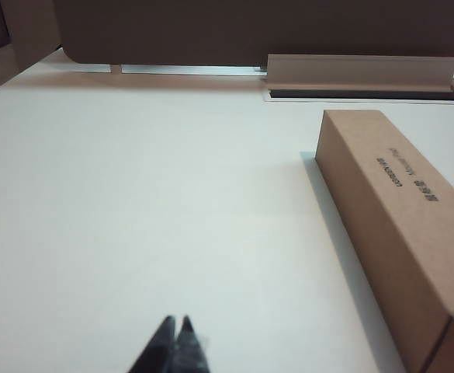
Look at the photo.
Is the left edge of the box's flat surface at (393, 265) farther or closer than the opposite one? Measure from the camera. Farther
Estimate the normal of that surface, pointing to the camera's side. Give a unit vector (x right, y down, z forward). [-1.00, -0.03, -0.01]
